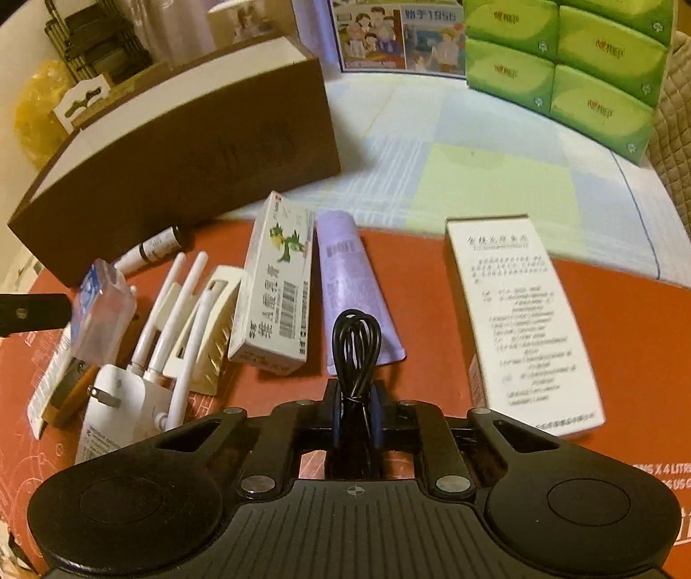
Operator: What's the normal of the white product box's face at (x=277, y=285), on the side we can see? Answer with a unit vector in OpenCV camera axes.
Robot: (0.61, -0.50, -0.61)
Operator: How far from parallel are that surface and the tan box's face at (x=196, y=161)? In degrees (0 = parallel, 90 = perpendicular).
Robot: 82°.
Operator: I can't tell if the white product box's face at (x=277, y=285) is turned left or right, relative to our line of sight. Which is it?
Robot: Right.
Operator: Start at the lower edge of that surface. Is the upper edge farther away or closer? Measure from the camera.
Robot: Farther away.
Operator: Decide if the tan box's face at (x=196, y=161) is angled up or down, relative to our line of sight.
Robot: Down.
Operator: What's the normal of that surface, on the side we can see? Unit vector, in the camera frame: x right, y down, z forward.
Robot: (0.29, 0.77, -0.58)
